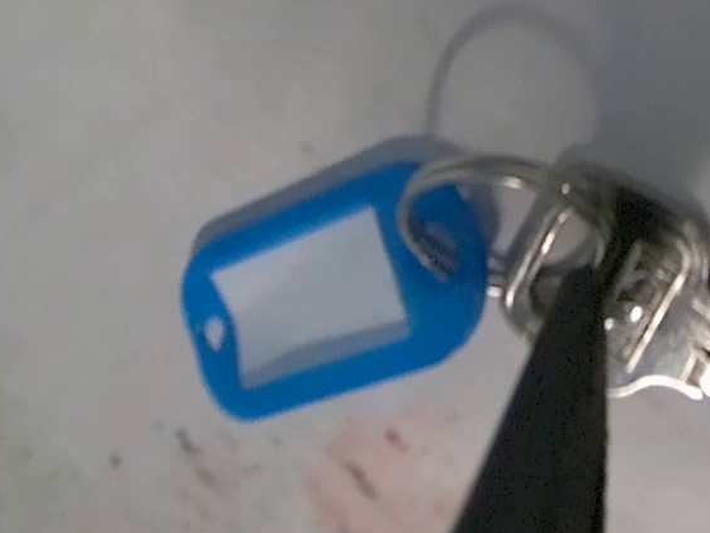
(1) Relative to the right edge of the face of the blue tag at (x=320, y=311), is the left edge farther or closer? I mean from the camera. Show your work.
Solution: Normal (right, down, forward): (-0.52, 0.54, -0.67)
Result: Farther.
